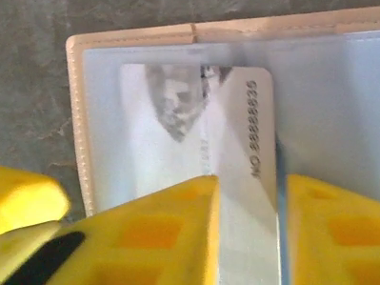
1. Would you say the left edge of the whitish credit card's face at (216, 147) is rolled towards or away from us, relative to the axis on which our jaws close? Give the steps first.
Normal (right, down, forward): x=-0.66, y=0.29, z=-0.69
Line between the fingertips: x=0.99, y=0.02, z=-0.16
Result: away
